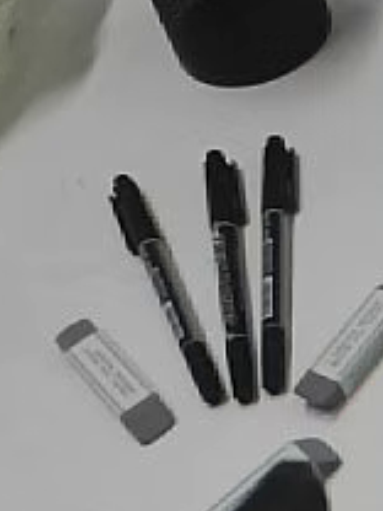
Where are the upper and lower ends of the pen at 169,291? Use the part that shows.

116,176 and 220,402

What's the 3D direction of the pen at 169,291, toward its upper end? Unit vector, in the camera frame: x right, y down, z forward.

(-0.28, -0.61, 0.74)

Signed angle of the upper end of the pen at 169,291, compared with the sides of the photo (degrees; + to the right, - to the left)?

-25

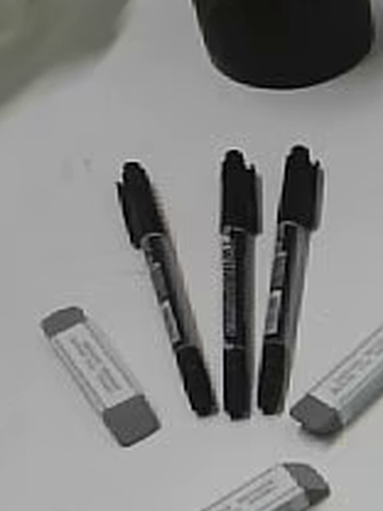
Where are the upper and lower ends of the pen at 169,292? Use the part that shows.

127,165 and 208,414

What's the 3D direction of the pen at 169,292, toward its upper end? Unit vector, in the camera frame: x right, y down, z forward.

(-0.20, -0.64, 0.74)

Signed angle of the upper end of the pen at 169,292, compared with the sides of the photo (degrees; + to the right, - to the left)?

-18

